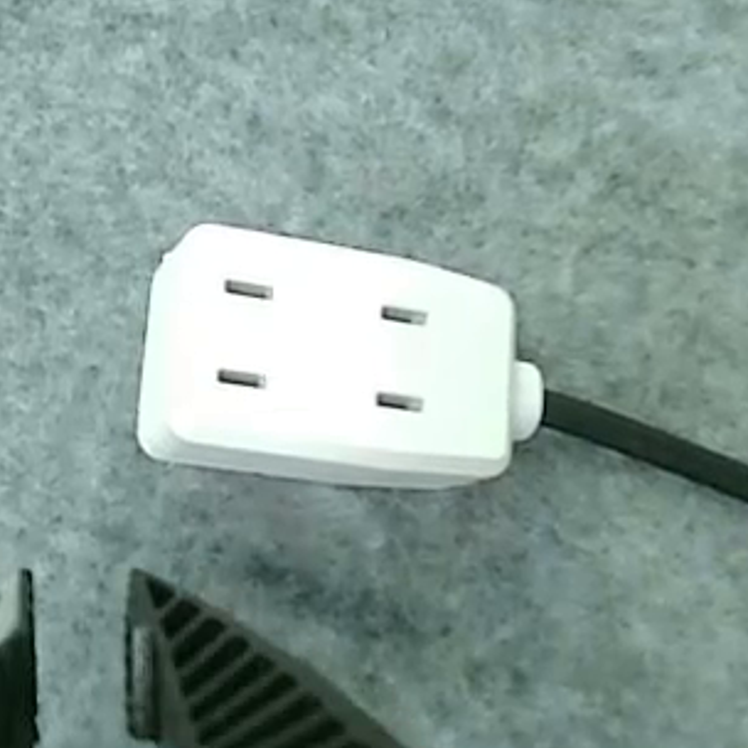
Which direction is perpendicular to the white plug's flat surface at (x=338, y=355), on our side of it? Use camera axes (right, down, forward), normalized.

(0.40, -0.18, -0.90)

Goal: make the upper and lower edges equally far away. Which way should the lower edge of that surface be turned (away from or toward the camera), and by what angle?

Turn it away from the camera by 12 degrees.

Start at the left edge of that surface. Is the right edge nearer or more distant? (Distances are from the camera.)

More distant.

